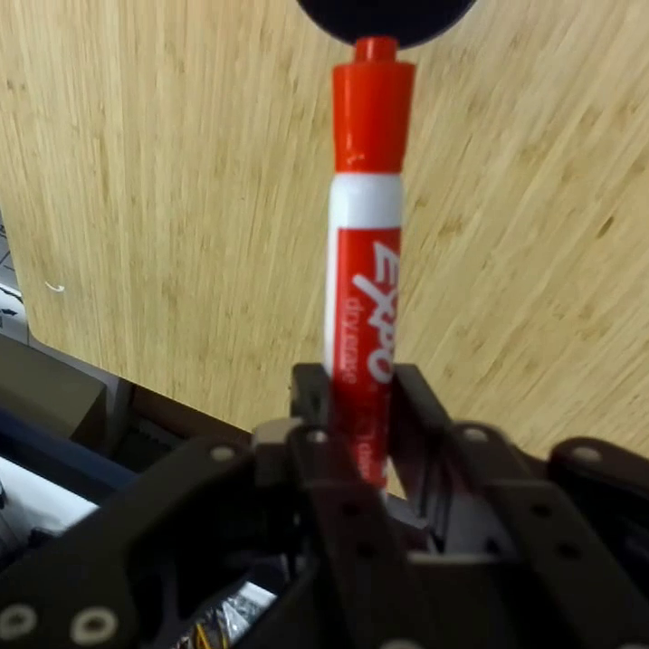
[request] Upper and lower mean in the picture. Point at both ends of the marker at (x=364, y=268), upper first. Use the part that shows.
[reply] (x=369, y=37) and (x=359, y=486)
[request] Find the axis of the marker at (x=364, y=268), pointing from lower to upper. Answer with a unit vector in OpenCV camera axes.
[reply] x=0.01, y=-0.97, z=-0.23
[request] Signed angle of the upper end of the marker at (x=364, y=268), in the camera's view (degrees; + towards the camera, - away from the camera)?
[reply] 10
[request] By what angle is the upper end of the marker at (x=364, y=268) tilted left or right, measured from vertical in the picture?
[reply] 1 degree right.
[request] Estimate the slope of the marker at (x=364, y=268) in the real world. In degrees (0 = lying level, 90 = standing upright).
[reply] 32 degrees.
